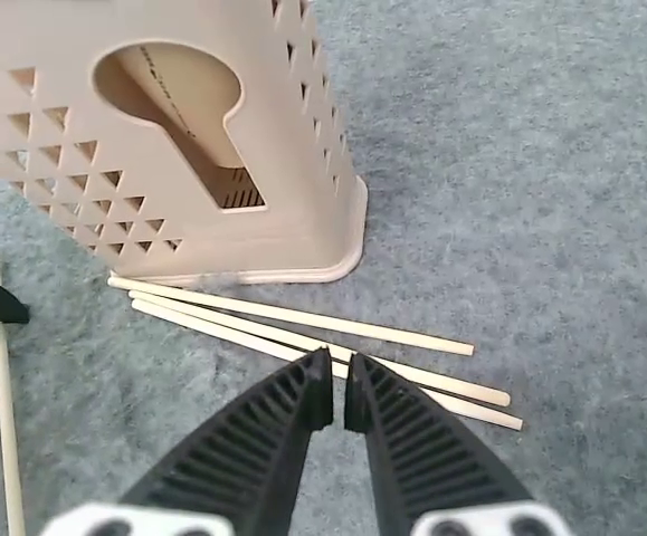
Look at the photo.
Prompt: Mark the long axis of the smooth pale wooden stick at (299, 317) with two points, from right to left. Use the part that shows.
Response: (473, 350) and (108, 281)

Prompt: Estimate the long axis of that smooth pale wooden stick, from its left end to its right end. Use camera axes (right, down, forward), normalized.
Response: (0.92, 0.15, -0.37)

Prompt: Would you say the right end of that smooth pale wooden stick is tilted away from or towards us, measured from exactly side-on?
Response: towards

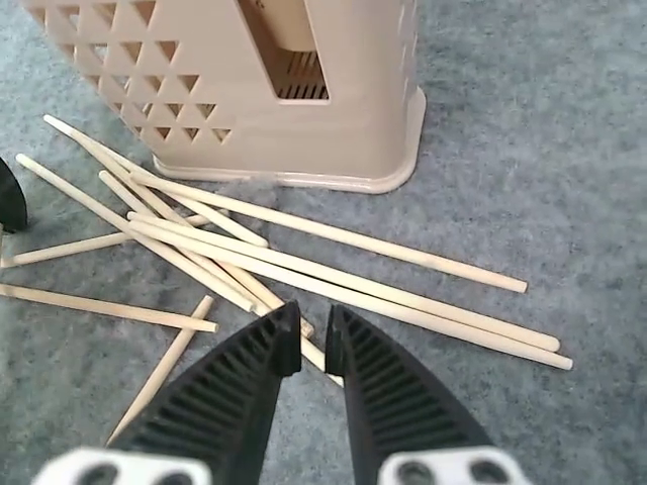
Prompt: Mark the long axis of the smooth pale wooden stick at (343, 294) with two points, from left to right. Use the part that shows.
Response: (128, 225) and (571, 367)

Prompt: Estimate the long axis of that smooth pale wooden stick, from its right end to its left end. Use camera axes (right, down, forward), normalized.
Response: (-0.91, -0.26, 0.33)

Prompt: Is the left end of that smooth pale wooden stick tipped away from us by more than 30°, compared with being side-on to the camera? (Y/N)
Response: N

